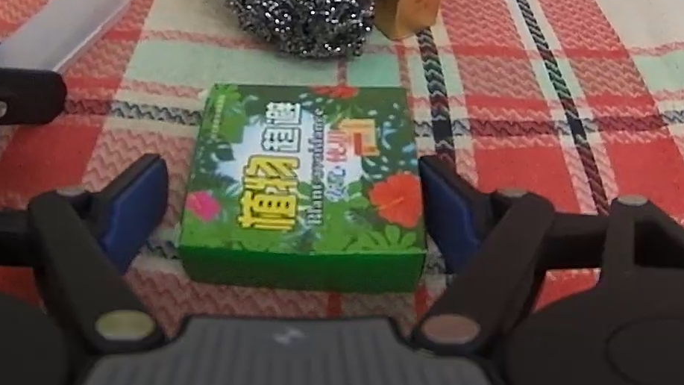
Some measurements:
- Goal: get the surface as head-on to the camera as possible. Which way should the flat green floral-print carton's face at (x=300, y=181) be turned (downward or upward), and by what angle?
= Turn it 36° downward
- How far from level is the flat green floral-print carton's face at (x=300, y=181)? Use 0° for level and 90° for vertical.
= 3°
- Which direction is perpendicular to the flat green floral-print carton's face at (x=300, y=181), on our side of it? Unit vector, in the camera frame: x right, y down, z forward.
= (0.04, -0.58, -0.82)
